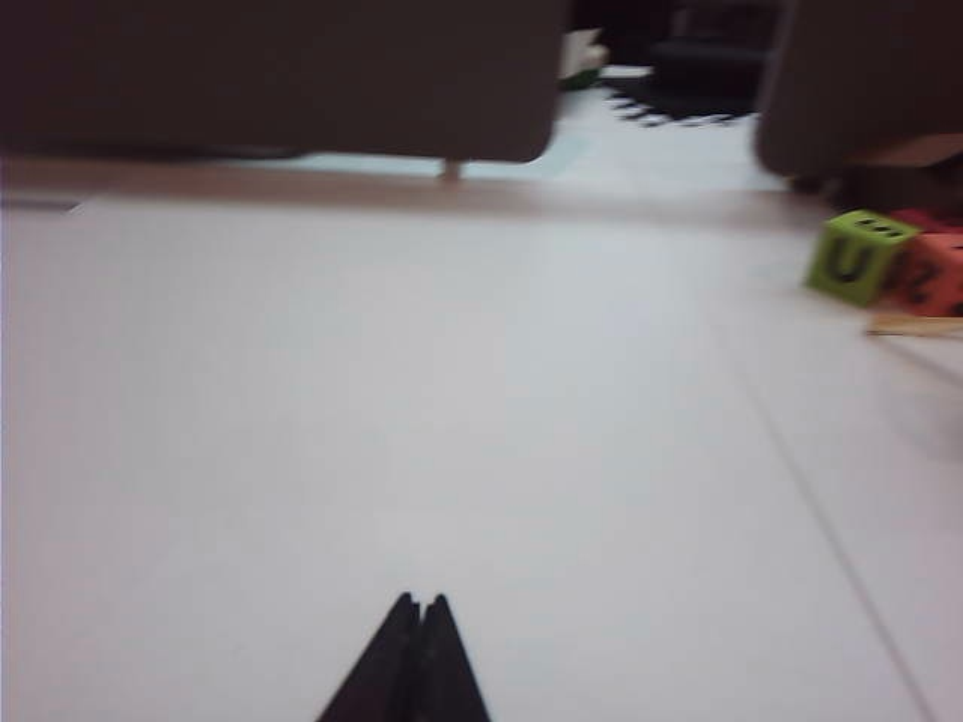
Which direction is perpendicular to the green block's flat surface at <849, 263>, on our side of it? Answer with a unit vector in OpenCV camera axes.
x=-0.77, y=0.33, z=-0.55
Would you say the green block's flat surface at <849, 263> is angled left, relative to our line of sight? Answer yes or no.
yes
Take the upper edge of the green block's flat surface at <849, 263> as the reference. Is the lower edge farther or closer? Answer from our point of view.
farther
